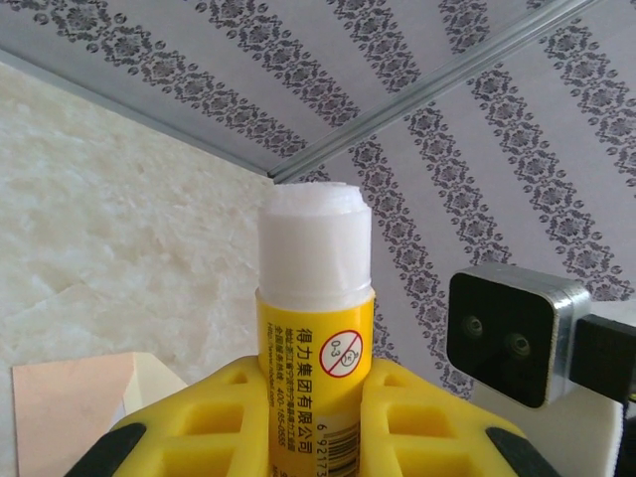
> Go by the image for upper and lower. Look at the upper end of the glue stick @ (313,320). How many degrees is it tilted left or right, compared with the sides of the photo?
0°
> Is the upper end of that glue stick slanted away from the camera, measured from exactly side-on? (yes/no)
No
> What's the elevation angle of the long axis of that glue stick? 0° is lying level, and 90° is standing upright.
28°
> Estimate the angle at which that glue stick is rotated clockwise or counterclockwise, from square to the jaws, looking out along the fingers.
0°
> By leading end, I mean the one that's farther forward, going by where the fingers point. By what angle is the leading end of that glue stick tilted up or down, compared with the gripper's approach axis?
Up by 73°
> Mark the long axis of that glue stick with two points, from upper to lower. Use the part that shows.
(314,183) and (313,476)
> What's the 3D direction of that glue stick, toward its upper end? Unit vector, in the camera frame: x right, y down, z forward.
(0.01, -0.99, -0.14)
